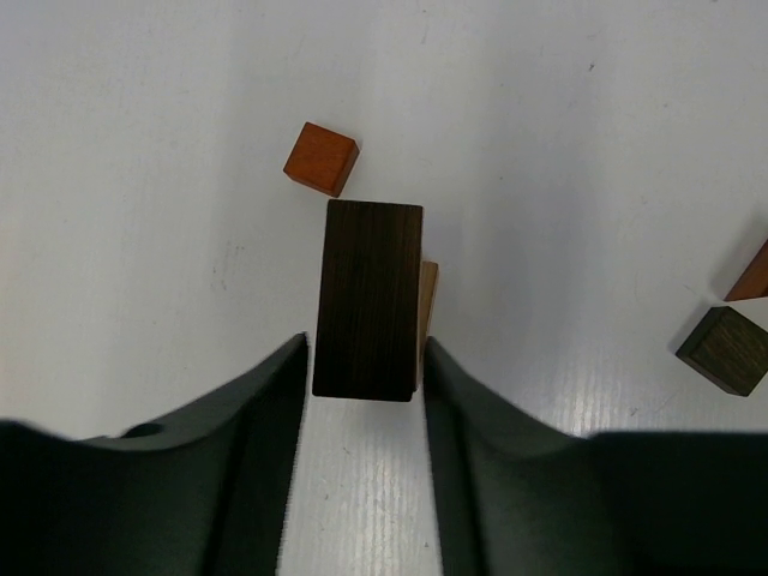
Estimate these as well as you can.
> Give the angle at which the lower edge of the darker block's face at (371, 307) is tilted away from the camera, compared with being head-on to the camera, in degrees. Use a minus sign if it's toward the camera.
-4
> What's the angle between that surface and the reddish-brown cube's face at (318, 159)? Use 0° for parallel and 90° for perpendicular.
7°
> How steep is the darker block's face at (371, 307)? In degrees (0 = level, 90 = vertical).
9°
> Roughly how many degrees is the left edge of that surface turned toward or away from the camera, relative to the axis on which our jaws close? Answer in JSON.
{"direction": "toward", "degrees": 1}
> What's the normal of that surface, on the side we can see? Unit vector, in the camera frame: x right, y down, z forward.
(0.01, -0.12, -0.99)
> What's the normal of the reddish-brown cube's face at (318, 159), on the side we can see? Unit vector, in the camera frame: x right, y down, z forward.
(-0.11, -0.12, -0.99)
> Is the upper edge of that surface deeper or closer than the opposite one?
deeper
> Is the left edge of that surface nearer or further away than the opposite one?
further away
